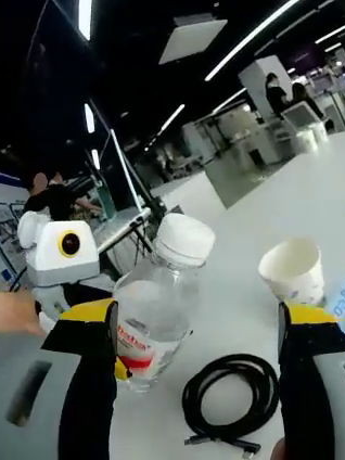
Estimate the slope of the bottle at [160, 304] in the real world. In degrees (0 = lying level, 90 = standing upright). 38 degrees.
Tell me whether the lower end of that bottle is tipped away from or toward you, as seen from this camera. Away.
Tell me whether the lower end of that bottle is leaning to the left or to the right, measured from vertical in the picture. Left.
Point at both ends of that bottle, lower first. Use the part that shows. [131, 389] and [190, 217]
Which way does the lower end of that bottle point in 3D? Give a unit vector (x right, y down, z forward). [-0.32, 0.94, 0.07]
